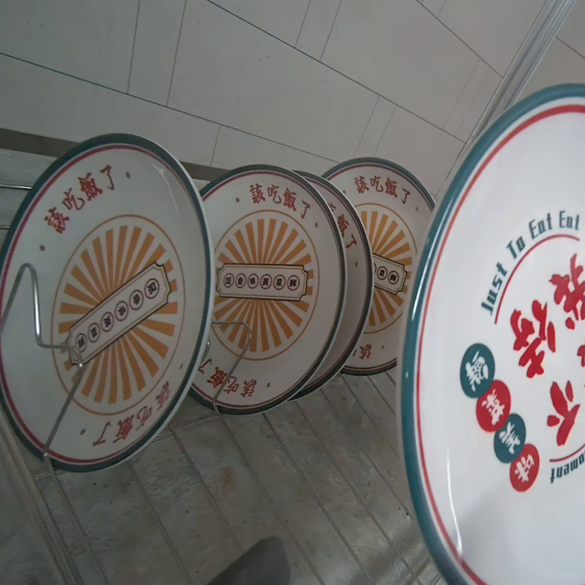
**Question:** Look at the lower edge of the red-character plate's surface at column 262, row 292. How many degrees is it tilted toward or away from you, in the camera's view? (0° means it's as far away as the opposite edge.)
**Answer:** 14 degrees toward

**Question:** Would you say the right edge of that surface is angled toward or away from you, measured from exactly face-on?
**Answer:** toward

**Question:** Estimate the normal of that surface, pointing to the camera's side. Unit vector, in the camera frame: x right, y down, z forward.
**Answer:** x=-0.63, y=-0.18, z=-0.75

